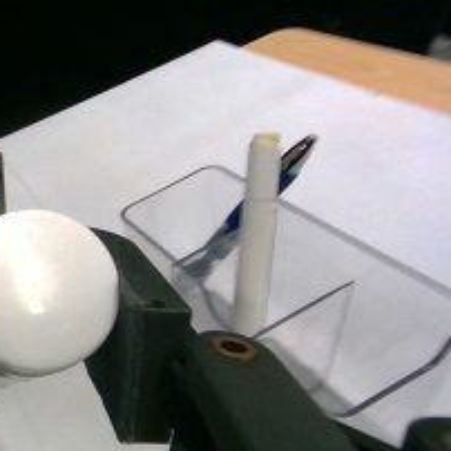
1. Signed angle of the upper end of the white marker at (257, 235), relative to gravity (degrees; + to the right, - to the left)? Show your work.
Ends: upper (266, 134); lower (247, 334)
Axis, lower to upper (right, down, forward): [0.05, -0.95, -0.31]
Up: [0.00, -0.74, -0.67]
Result: 1
